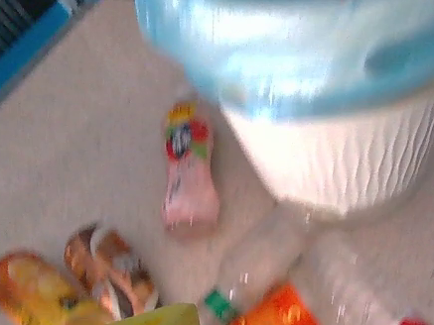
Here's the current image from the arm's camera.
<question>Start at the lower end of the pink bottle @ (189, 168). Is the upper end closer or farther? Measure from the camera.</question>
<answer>Farther.</answer>
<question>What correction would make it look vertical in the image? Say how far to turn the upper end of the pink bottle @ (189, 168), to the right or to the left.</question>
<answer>Turn it to the right by 2 degrees.</answer>
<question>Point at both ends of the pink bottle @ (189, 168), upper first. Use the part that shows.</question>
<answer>(187, 100) and (192, 236)</answer>
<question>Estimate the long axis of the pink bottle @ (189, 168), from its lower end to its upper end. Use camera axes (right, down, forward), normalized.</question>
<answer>x=-0.06, y=-0.84, z=0.54</answer>
